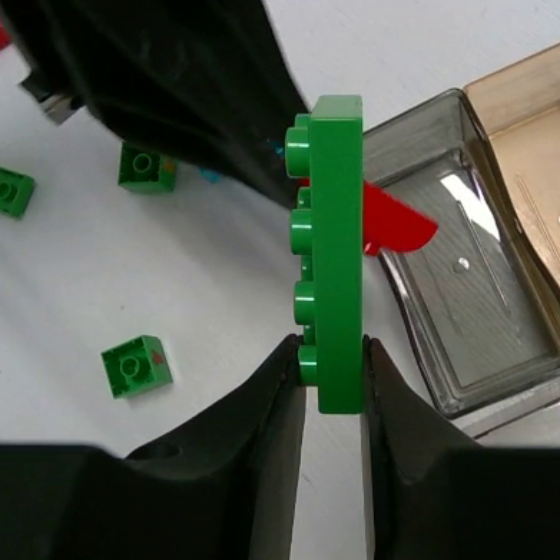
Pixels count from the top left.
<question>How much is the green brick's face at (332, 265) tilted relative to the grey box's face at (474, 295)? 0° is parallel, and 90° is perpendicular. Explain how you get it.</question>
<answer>Normal (right, down, forward): x=-0.15, y=0.41, z=-0.90
Other normal: x=-0.33, y=-0.16, z=-0.93
Result: 35 degrees.</answer>
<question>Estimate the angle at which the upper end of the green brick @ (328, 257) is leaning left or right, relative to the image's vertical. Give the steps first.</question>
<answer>Ends: upper (324, 95); lower (333, 415)
Result: 1 degree left.</answer>
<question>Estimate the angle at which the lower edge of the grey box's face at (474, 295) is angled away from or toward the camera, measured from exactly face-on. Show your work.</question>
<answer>Normal (right, down, forward): x=-0.33, y=-0.16, z=-0.93
Result: 8 degrees toward the camera.</answer>
